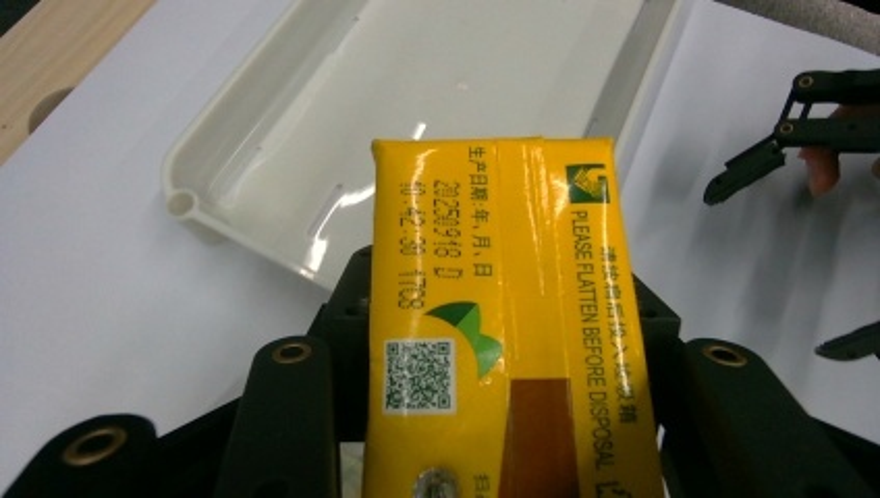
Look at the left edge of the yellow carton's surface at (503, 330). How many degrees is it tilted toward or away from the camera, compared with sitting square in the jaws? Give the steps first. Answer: Normal (right, down, forward): [0.04, -0.27, -0.96]
Line between the fingertips: [1.00, 0.00, 0.00]
Result: 2 deg toward
